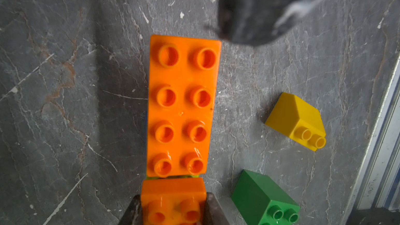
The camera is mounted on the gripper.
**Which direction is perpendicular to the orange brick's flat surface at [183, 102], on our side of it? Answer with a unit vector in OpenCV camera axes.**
(0.24, 0.26, -0.93)

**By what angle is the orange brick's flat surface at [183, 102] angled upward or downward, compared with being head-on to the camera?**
Downward by 12 deg.

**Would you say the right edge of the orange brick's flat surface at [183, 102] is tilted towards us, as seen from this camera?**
No.

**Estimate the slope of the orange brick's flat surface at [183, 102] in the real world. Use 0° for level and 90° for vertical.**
5 deg.

